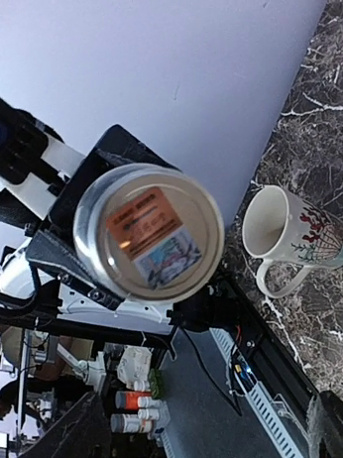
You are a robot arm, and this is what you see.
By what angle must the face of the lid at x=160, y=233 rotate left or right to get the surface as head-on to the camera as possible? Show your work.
Normal (right, down, forward): (0.22, 0.02, -0.97)
Result: Turn it left by 11 degrees.

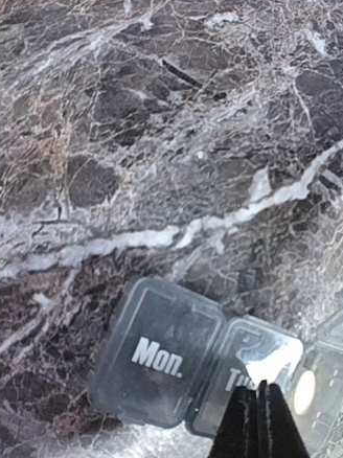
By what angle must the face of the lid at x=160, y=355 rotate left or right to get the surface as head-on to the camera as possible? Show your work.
Normal (right, down, forward): (0.26, -0.06, -0.96)
Result: Turn it left by 14 degrees.

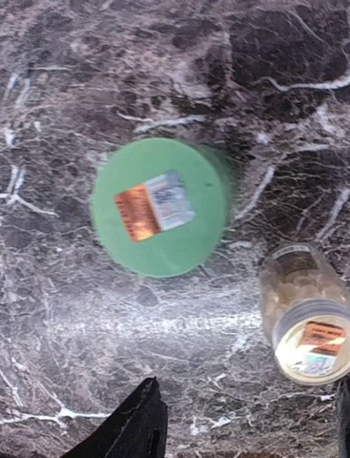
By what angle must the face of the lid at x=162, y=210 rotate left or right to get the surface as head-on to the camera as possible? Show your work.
Normal (right, down, forward): (-0.22, 0.23, -0.95)
Result: Turn it right by 15 degrees.

